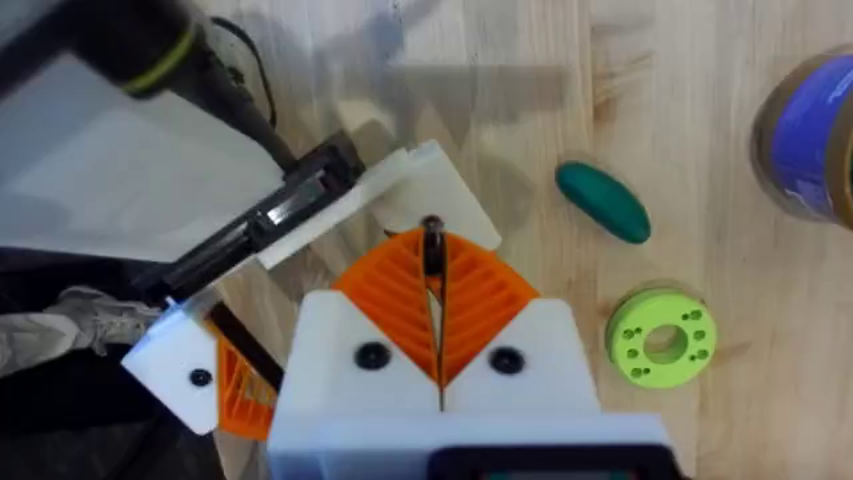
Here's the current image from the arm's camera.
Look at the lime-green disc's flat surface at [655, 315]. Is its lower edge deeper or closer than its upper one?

deeper

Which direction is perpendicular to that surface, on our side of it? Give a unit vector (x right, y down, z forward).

(0.01, 0.28, -0.96)

